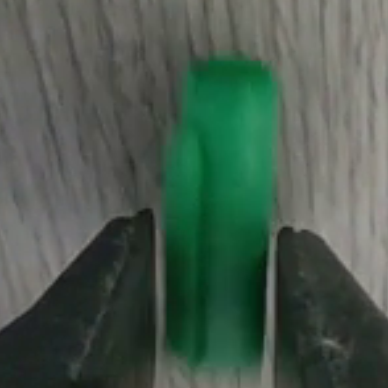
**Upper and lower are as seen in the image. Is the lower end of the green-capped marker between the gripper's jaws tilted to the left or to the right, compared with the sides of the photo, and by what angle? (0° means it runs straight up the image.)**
to the left by 2°

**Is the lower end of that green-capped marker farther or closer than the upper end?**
farther

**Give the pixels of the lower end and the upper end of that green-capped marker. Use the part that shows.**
(212, 369) and (224, 60)

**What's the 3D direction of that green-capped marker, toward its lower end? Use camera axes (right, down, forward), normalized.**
x=-0.03, y=0.90, z=0.44

